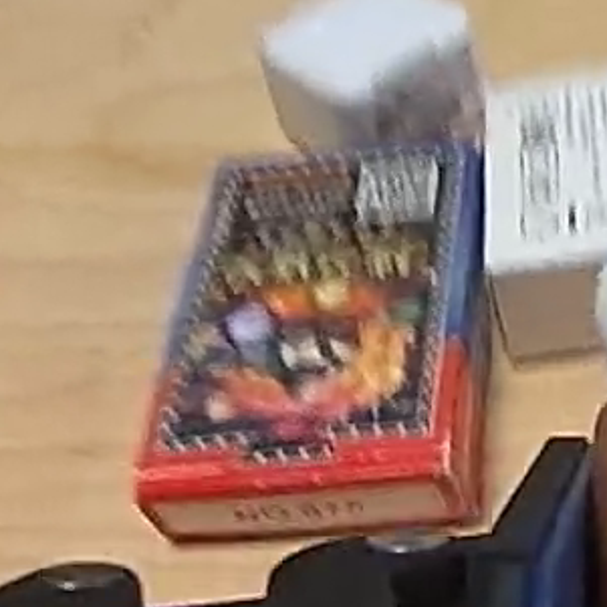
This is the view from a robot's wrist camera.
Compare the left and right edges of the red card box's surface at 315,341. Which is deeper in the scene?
Left.
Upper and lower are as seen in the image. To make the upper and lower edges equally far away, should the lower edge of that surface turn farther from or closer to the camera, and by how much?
Turn it 46° farther from the camera.
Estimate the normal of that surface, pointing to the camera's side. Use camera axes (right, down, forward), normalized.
(-0.27, -0.71, -0.65)
